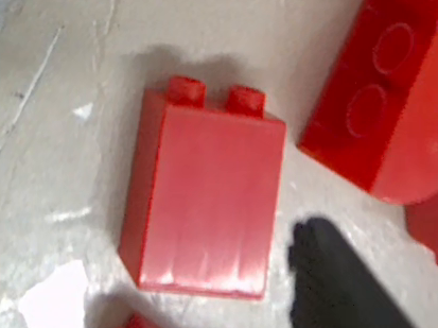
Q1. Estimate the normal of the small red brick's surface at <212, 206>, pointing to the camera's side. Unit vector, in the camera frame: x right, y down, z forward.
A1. (0.36, 0.30, -0.88)

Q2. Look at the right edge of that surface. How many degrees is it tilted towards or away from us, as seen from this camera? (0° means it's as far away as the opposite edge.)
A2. 22° away

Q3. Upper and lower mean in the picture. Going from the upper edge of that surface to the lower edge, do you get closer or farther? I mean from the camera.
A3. farther

